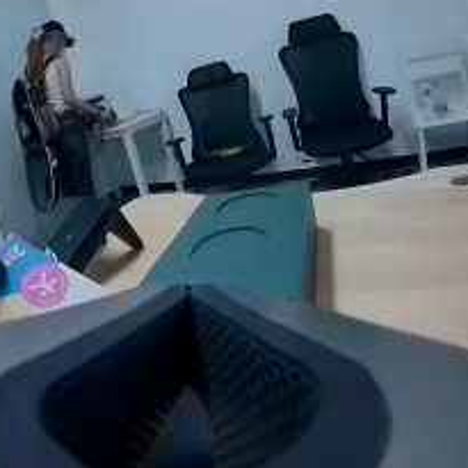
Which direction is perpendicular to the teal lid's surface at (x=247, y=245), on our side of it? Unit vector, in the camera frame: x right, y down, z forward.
x=-0.24, y=-0.86, z=-0.45
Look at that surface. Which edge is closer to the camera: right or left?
the right edge
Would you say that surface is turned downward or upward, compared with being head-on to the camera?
upward
